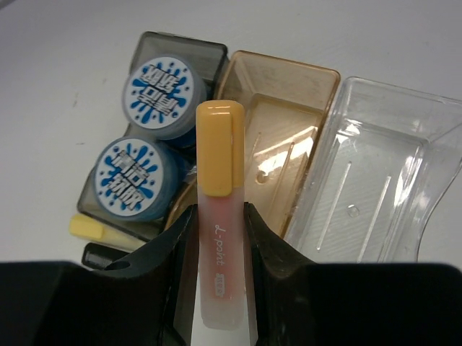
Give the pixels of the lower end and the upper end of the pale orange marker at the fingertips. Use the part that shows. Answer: <220, 329> and <220, 100>
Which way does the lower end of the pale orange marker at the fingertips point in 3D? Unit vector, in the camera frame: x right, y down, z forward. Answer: (-0.01, 0.98, 0.20)
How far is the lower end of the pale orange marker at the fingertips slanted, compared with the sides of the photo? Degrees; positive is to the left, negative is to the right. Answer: 0
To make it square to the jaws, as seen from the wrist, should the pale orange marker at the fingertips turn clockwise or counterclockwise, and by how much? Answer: turn it counterclockwise by 1 degree
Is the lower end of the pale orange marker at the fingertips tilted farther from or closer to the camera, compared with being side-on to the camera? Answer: farther from the camera
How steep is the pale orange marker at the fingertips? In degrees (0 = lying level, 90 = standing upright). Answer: 21 degrees
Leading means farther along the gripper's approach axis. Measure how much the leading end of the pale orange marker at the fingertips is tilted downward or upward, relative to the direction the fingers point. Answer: upward by 52 degrees
